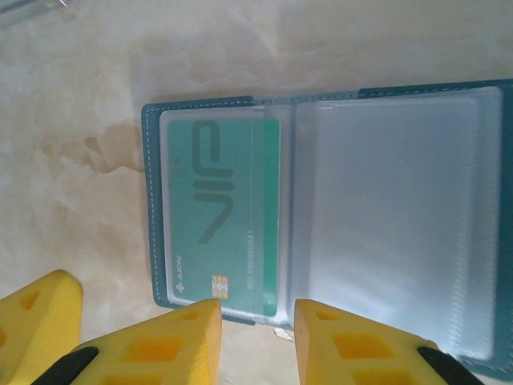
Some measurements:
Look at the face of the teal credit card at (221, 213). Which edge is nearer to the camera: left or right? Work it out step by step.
Normal (right, down, forward): (-0.35, 0.11, -0.93)
Result: Right

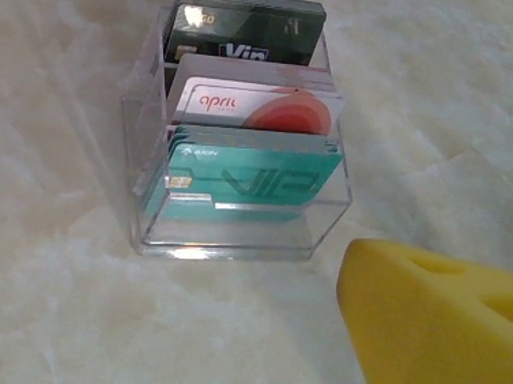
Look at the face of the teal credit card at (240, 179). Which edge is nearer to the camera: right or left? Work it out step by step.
Normal (right, down, forward): (0.36, 0.71, -0.61)
Result: Left

